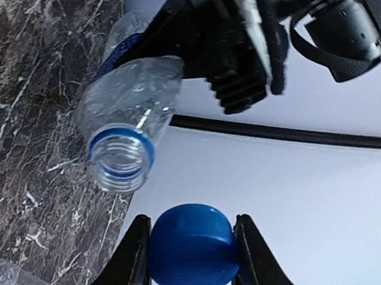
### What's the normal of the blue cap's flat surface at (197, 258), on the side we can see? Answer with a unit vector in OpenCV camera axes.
(0.03, 0.28, -0.96)

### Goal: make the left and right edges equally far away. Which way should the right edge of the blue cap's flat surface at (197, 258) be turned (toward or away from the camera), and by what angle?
Turn it 4 deg toward the camera.

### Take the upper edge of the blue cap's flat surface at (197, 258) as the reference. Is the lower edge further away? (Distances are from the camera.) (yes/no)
Yes.

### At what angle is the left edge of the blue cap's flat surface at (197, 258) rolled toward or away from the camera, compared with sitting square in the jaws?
3 deg toward the camera.

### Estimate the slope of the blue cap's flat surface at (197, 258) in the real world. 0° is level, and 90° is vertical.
74 deg.

